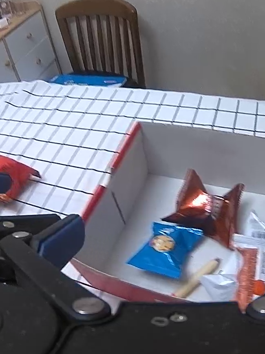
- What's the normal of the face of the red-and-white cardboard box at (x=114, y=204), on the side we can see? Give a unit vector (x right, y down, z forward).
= [0.91, 0.20, -0.37]
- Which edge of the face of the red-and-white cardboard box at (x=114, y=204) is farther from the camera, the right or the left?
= Right
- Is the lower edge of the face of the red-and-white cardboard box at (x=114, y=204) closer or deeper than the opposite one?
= Deeper
